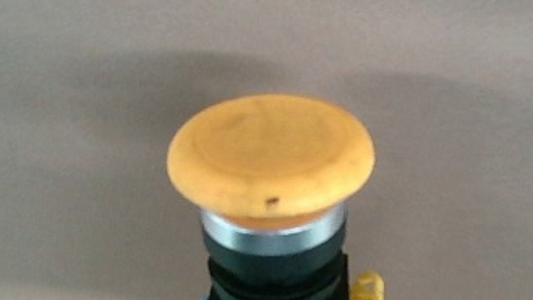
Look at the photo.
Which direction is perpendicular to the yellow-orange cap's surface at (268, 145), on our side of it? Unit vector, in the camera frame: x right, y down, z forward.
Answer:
(-0.06, -0.84, -0.54)
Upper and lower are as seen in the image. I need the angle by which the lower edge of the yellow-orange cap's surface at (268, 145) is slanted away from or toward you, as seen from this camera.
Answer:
58 deg toward
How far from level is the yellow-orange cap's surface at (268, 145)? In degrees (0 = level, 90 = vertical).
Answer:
83 deg
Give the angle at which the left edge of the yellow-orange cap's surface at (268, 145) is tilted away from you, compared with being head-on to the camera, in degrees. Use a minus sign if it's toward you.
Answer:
6
